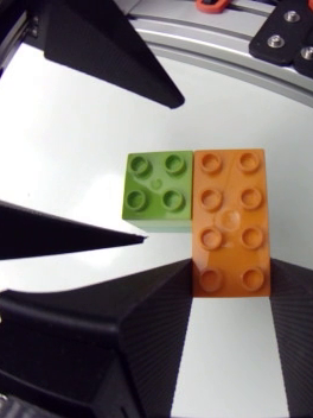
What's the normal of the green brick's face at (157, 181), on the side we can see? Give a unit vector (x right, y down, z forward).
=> [-0.30, -0.23, -0.93]
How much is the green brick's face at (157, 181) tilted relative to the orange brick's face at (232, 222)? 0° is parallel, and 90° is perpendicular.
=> 1 deg
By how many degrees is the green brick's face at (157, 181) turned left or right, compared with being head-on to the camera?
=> Left by 18 deg
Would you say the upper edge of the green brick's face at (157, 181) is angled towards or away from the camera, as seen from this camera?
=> Away
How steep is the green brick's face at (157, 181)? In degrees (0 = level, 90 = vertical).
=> 4 deg
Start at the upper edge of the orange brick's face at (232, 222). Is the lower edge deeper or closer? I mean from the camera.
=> Closer
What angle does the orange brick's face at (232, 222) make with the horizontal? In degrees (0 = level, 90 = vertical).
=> 4 deg
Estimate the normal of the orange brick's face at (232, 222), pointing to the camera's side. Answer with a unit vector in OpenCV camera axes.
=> [-0.31, -0.23, -0.93]
